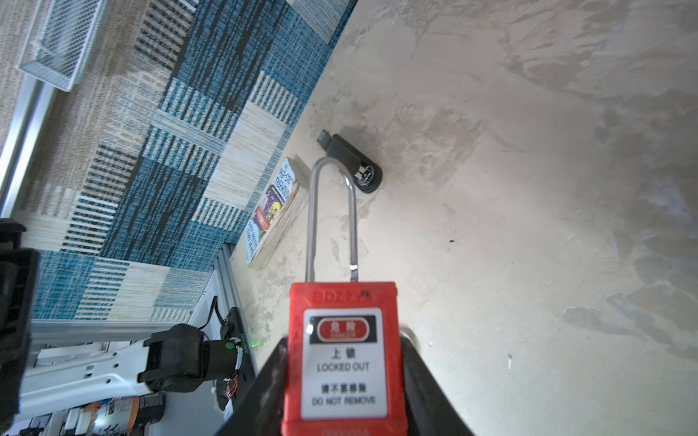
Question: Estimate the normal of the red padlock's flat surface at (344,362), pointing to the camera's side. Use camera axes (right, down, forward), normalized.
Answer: (0.05, -0.32, -0.95)

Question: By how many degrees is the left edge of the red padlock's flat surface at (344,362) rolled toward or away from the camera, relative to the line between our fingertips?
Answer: Toward the camera by 2 deg

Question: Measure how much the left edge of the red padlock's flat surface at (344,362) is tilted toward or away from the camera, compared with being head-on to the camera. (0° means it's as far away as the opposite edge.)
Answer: Toward the camera by 2 deg

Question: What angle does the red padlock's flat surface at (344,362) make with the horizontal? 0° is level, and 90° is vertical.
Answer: 46 deg

